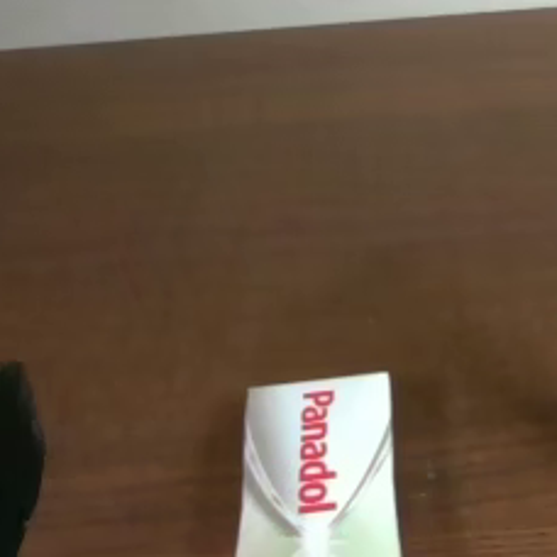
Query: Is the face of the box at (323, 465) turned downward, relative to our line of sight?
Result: No.
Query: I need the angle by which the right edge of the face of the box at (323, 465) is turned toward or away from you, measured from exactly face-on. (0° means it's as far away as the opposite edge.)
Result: 9° toward me.
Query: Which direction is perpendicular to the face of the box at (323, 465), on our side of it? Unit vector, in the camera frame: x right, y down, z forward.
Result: x=-0.15, y=-0.76, z=-0.63
